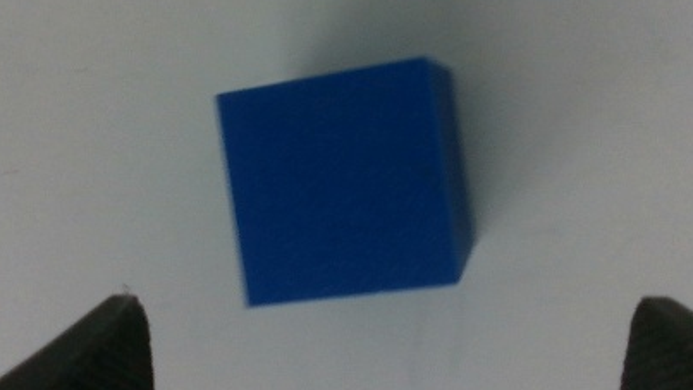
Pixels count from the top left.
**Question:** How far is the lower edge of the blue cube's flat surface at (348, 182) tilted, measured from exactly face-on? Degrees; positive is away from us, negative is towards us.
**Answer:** 6

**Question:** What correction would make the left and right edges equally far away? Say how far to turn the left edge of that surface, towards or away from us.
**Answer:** Turn it towards us by 13°

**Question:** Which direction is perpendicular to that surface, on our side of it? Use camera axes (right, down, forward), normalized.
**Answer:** [-0.23, 0.12, -0.97]

